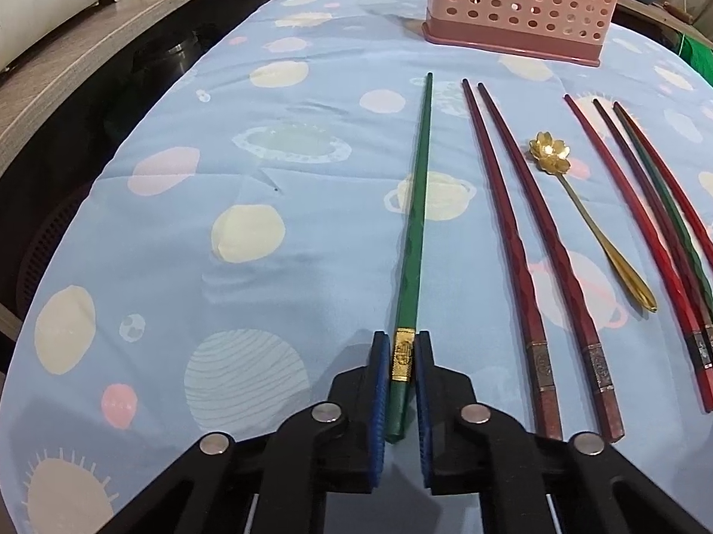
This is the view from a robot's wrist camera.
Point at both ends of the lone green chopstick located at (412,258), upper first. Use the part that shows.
(428,72) and (393,443)
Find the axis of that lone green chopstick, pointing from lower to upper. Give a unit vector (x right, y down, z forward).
x=0.16, y=-0.82, z=0.54
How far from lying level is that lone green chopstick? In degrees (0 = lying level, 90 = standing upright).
1°
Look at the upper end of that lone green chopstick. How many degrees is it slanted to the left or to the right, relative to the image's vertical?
5° to the right
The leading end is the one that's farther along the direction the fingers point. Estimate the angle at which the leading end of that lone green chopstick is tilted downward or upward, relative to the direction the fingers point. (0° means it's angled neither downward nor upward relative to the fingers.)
37° upward
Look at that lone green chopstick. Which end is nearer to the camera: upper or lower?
The lower end
